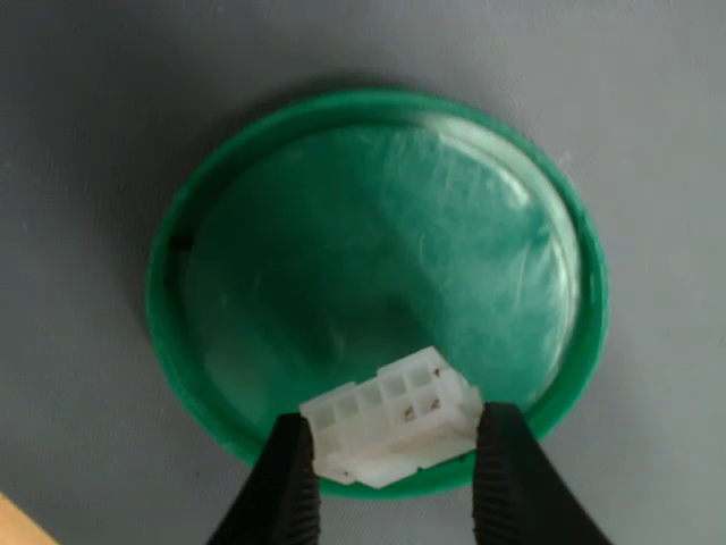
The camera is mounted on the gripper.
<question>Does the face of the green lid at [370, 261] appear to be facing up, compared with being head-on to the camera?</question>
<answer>Nope.</answer>
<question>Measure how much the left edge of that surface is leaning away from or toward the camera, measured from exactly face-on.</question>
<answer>1° toward the camera.</answer>
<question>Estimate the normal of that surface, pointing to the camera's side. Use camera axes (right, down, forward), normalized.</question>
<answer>[0.00, 0.42, -0.91]</answer>
